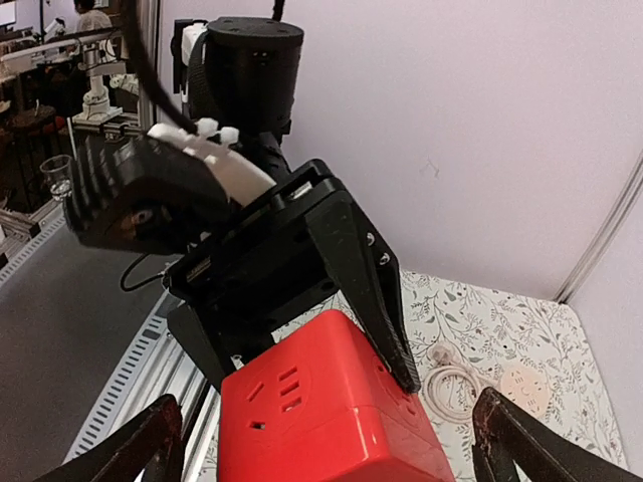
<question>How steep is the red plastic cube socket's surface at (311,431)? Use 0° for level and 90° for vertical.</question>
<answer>47 degrees.</answer>
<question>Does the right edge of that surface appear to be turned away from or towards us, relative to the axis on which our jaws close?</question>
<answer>Towards us.</answer>
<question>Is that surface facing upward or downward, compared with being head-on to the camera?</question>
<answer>Upward.</answer>
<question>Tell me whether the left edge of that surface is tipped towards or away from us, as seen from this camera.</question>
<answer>Away from us.</answer>
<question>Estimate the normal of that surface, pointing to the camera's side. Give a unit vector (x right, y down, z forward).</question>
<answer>[-0.61, -0.67, -0.43]</answer>
